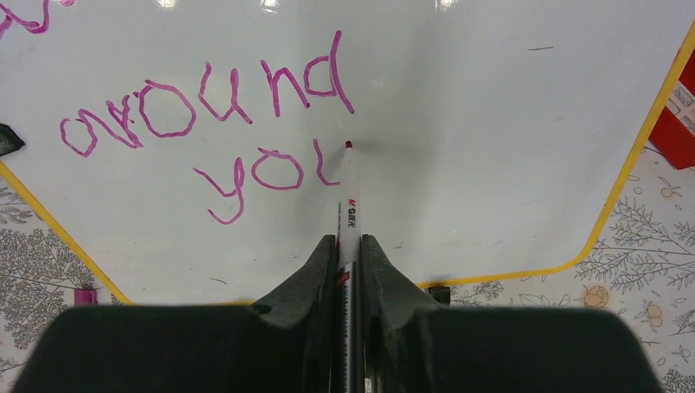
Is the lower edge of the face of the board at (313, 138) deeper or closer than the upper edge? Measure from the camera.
Deeper.

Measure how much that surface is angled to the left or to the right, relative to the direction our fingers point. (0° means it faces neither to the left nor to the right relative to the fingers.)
2 degrees to the right.

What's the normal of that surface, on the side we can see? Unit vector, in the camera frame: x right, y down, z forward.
x=0.03, y=0.62, z=-0.78

